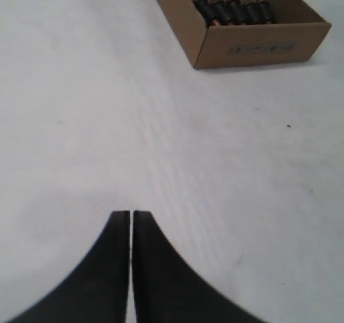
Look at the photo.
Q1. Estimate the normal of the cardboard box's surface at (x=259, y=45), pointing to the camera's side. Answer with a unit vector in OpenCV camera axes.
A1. (0.29, 0.84, -0.47)

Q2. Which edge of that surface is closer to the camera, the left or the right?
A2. left

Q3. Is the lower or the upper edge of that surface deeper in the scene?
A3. lower

